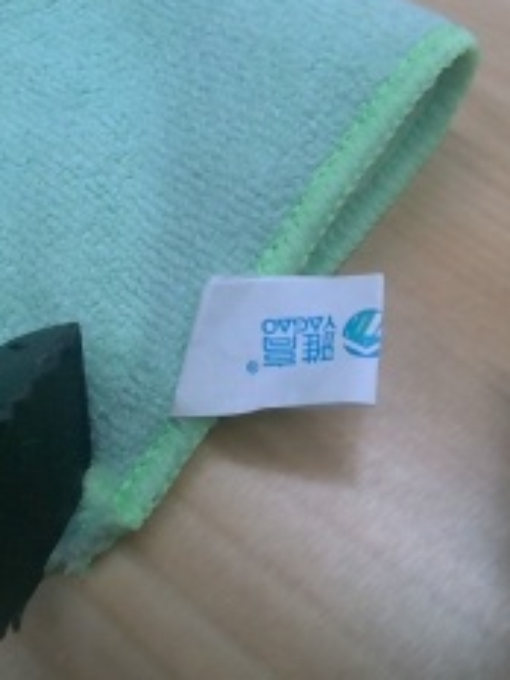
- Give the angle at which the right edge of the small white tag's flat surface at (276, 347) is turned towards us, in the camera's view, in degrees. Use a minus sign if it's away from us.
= 6
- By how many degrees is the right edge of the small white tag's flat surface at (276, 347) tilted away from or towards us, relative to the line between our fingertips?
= towards by 7°
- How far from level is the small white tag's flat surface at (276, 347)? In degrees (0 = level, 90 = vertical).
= 22°
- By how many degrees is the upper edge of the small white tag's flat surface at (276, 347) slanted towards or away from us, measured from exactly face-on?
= away by 5°
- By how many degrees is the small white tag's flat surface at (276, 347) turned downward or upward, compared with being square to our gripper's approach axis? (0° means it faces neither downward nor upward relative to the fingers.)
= up by 25°
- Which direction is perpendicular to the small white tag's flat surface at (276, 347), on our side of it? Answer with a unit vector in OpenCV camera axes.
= (-0.14, -0.10, -0.99)
